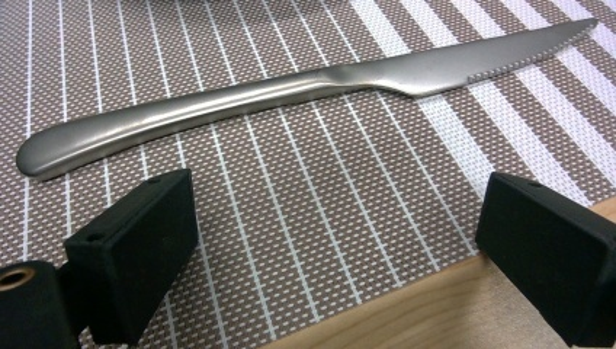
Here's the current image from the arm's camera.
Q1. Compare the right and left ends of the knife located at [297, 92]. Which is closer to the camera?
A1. left

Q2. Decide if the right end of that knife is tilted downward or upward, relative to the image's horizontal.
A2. up

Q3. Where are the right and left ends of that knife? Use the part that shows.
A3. [595, 35] and [8, 148]

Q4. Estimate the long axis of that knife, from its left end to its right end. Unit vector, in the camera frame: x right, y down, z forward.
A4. x=0.97, y=-0.22, z=0.13

